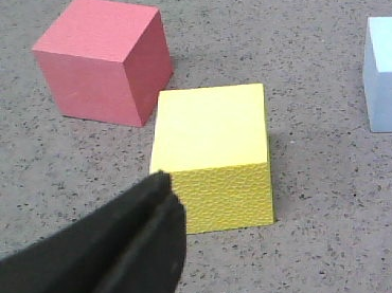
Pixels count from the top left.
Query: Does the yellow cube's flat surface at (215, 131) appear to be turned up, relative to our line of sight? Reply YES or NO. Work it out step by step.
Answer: Normal (right, down, forward): x=-0.16, y=-0.64, z=-0.75
Result: YES
